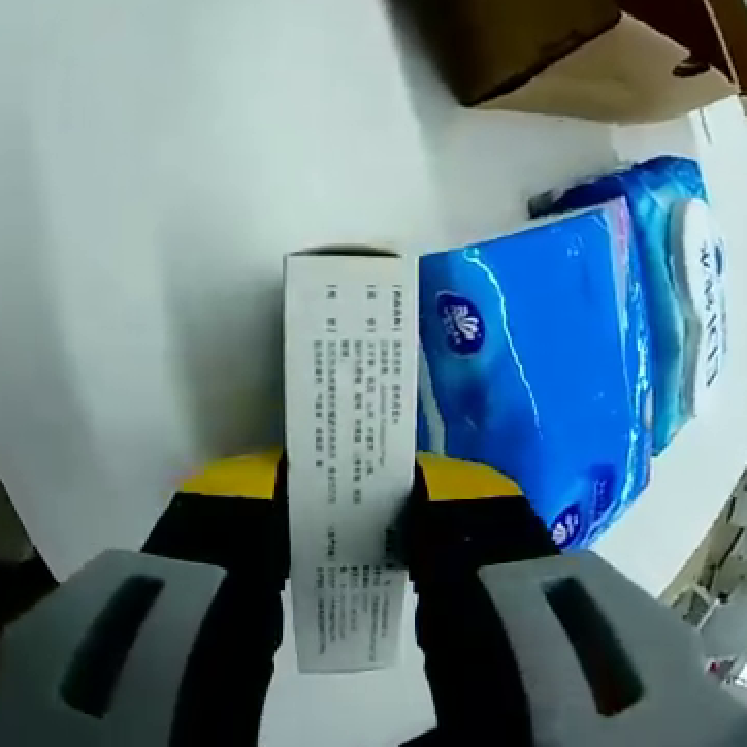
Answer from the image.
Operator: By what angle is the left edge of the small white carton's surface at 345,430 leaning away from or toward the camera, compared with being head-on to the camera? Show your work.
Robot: Normal (right, down, forward): x=0.13, y=0.12, z=-0.98
Result: Toward by 4 degrees.
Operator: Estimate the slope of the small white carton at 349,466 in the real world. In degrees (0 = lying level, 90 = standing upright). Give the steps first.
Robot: Ends: lower 347,673; upper 348,254
Axis, upper to lower (right, down, forward): x=0.01, y=0.99, z=0.11
Up: x=0.42, y=0.17, z=-0.89
Result: 4 degrees.
